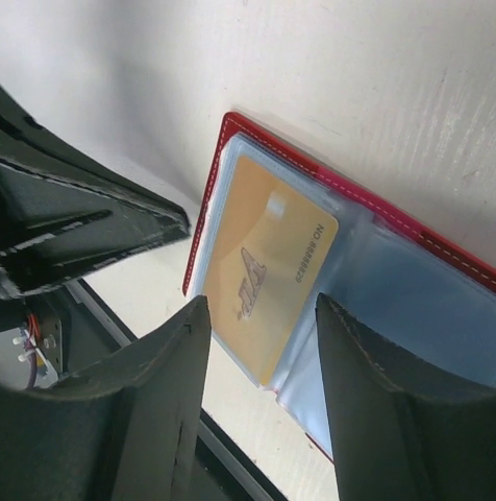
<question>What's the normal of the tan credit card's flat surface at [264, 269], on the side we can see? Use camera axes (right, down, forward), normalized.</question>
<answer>(-0.72, 0.15, -0.67)</answer>
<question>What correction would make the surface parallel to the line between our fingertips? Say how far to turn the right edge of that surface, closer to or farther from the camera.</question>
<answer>Turn it farther from the camera by 43°</answer>
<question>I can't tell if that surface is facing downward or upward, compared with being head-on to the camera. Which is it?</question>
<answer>Down</answer>
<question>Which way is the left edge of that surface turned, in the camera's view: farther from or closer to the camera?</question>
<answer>Farther</answer>
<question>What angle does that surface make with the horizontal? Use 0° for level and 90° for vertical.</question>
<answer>1°</answer>
